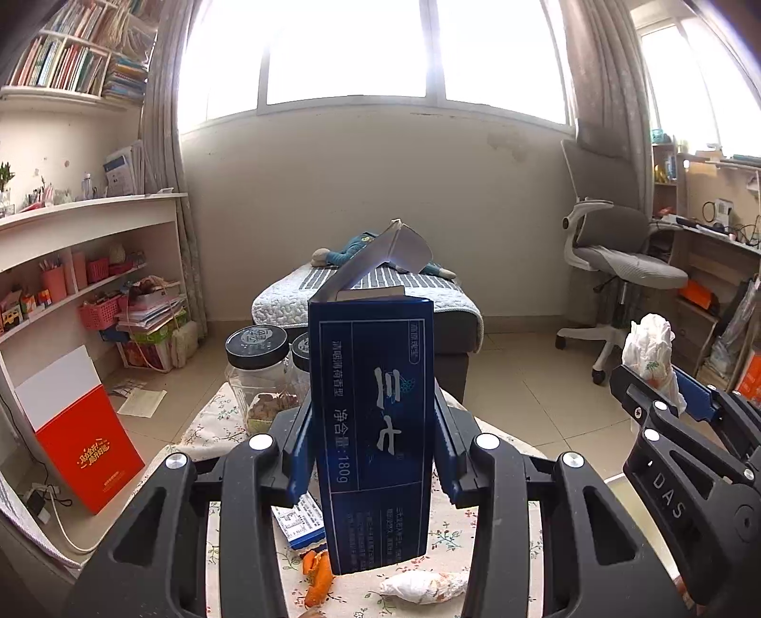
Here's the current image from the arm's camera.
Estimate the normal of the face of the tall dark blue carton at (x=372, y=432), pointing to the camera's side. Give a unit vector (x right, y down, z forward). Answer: [0.18, -0.09, -0.98]
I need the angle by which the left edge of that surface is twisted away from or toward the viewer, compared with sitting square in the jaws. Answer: toward by 8 deg
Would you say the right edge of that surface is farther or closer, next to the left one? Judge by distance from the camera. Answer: farther
